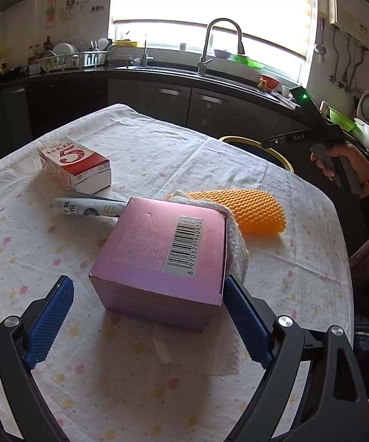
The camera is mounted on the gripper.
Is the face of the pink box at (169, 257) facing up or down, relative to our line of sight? up
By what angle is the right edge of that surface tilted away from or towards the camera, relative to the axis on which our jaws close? towards by 4°
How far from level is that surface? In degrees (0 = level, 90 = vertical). 8°
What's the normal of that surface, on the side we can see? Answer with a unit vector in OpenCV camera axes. (0.07, -0.71, -0.70)
